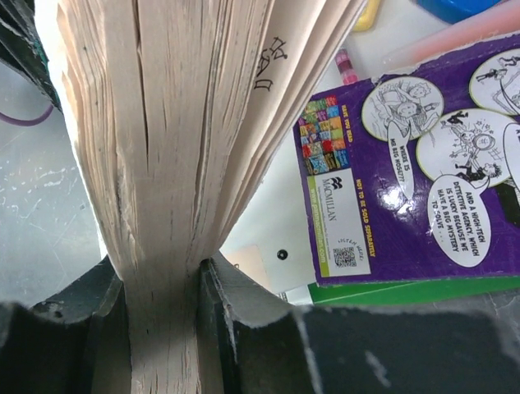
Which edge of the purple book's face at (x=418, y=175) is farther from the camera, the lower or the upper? the upper edge
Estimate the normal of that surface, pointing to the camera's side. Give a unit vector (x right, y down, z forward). (-0.37, -0.21, -0.91)
